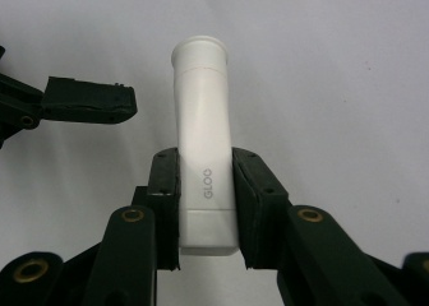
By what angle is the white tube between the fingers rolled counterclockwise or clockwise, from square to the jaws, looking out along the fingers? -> 2 deg counterclockwise.
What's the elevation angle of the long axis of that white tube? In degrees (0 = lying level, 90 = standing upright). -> 5 deg.
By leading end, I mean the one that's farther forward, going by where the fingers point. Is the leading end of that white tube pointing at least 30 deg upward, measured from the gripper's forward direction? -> Yes.
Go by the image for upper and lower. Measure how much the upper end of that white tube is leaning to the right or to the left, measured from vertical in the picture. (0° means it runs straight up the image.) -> 4 deg to the left.
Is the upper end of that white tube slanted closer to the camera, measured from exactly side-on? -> No.
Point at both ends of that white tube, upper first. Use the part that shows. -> (197, 36) and (211, 254)
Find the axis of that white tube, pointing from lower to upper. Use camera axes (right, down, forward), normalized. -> [-0.07, -0.92, 0.39]
